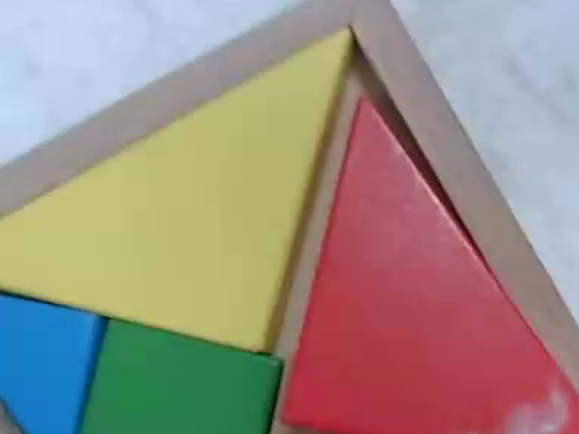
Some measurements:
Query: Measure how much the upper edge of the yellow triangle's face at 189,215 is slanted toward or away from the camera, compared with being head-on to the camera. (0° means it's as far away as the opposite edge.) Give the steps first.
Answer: Normal (right, down, forward): [-0.24, -0.19, -0.95]
Result: Away by 11°.
